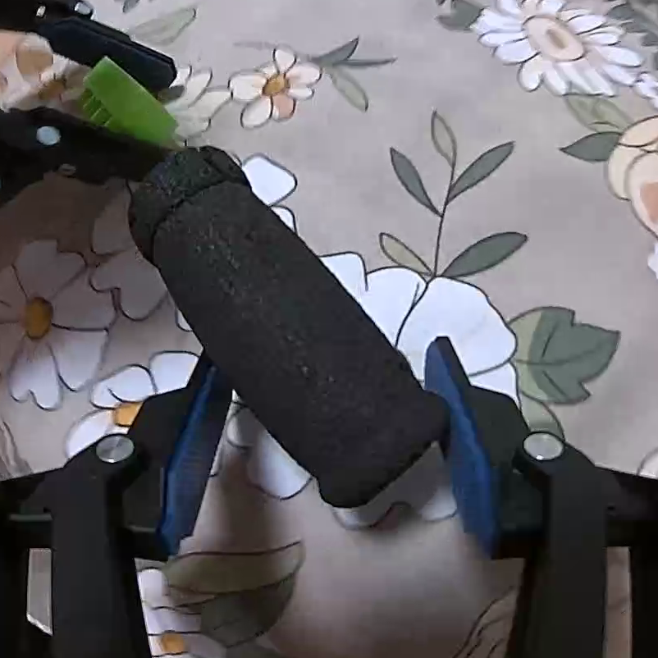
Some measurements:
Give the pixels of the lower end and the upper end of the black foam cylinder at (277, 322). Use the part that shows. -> (402, 473) and (158, 165)
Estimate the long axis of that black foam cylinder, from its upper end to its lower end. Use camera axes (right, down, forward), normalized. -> [0.63, 0.75, -0.20]
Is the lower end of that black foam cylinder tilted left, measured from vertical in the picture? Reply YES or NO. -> NO
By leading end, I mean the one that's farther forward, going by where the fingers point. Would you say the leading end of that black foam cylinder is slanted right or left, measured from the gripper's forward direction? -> left
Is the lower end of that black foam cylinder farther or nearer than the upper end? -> nearer
